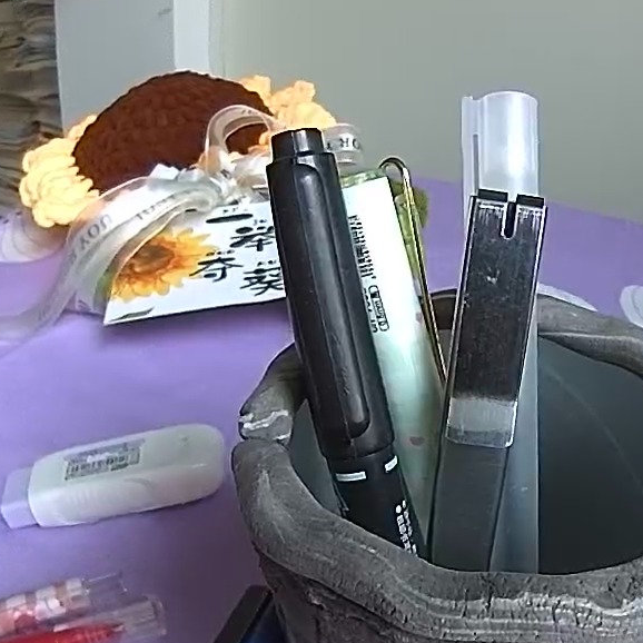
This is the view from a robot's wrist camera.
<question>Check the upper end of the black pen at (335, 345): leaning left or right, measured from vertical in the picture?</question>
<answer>Left</answer>
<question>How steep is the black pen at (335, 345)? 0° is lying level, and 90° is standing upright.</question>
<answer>67°</answer>
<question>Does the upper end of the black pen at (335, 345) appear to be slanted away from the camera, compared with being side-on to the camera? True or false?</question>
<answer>False</answer>
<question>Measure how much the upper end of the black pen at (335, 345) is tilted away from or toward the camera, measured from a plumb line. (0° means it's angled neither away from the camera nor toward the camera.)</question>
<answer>Away by 20°</answer>
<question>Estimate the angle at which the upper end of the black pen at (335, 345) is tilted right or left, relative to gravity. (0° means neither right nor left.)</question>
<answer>Left by 12°</answer>
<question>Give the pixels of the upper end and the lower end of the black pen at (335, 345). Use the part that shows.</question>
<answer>(292, 129) and (388, 560)</answer>
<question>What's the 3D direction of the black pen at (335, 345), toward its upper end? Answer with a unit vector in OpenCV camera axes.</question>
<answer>(-0.22, -0.96, -0.15)</answer>
